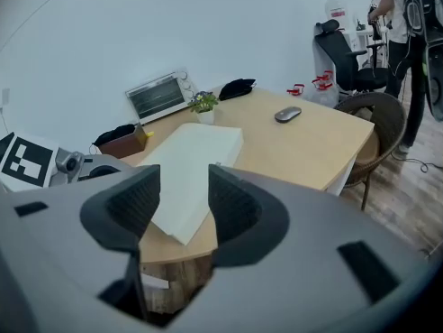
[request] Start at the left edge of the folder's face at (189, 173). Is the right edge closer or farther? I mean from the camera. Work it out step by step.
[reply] Normal (right, down, forward): (-0.20, -0.68, -0.71)
Result: closer
